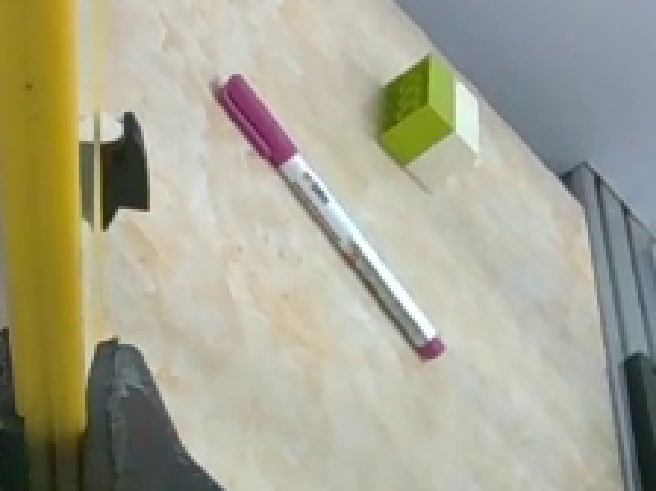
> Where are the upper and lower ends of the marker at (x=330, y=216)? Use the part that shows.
(x=225, y=81) and (x=438, y=356)
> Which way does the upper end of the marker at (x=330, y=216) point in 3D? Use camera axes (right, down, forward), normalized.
x=-0.60, y=-0.79, z=-0.10
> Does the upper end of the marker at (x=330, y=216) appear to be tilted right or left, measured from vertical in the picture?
Left.
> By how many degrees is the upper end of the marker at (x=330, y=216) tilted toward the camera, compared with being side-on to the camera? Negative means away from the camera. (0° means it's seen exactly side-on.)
5
